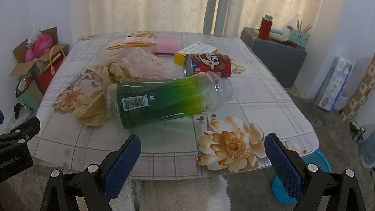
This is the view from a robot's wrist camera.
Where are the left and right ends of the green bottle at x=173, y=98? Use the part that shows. x=107, y=109 and x=240, y=86
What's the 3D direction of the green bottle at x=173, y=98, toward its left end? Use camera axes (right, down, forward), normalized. x=-0.93, y=0.19, z=-0.32
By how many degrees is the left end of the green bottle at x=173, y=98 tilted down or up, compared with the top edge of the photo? 10° down
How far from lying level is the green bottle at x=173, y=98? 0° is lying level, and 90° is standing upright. 1°
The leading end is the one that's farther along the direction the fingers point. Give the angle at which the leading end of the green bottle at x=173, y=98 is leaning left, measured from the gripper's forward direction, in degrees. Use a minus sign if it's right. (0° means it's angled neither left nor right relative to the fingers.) -63
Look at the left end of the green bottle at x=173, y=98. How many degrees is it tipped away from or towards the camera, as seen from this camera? 18° towards
